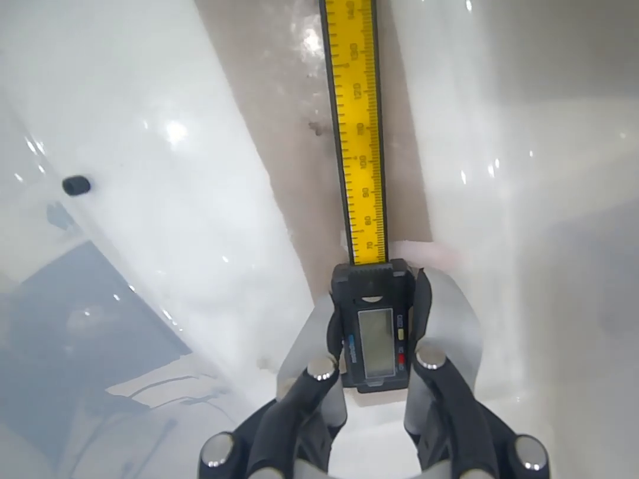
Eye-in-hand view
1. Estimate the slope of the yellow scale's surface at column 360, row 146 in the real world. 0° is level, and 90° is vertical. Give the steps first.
Normal (right, down, forward): [-0.06, 0.36, -0.93]
Up: [-0.19, 0.34, -0.92]
Result: 8°
